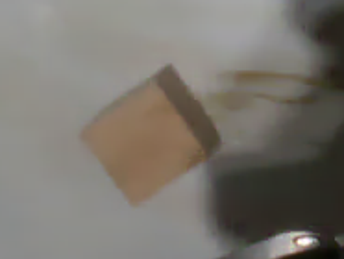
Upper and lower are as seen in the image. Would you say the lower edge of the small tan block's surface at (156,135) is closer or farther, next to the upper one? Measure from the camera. Farther
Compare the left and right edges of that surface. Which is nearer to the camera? The right edge
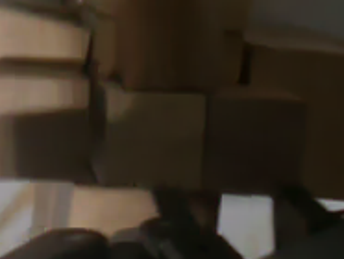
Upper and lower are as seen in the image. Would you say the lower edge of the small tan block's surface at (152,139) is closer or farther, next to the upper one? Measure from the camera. Farther
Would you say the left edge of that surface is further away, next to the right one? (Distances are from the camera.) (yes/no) No
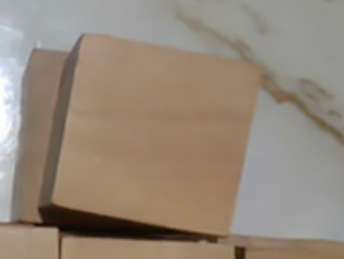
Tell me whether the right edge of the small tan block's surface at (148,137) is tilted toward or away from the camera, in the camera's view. Away from the camera
